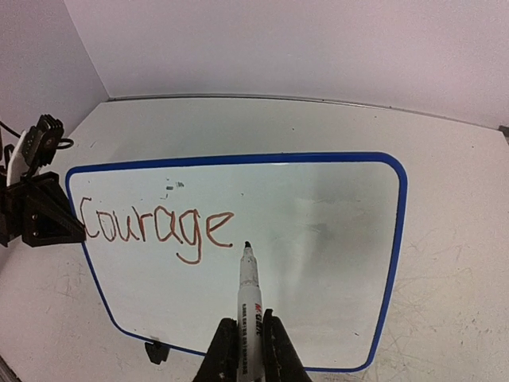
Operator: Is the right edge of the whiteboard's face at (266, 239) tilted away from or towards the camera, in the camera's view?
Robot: towards
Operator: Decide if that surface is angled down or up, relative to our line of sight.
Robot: down
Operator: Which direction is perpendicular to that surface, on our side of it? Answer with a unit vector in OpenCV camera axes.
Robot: [-0.20, 0.34, -0.92]
